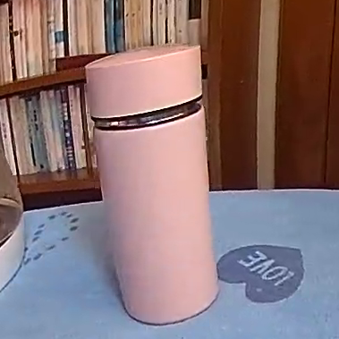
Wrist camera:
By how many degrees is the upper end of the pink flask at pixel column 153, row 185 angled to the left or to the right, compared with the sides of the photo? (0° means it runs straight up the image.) Left by 7 degrees
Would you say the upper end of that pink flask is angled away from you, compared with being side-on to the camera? No
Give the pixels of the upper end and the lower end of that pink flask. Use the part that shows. column 141, row 49 and column 175, row 321
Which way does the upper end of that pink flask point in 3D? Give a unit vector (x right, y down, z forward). (-0.13, -0.94, -0.31)
